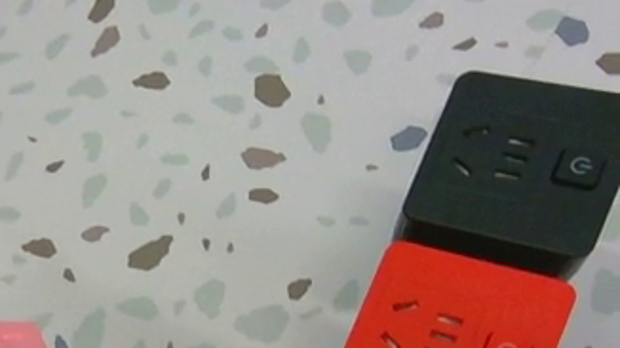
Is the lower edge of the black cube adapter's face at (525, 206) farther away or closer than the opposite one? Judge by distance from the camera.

Closer.

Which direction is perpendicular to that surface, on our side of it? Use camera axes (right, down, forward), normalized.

x=0.00, y=-0.53, z=-0.85

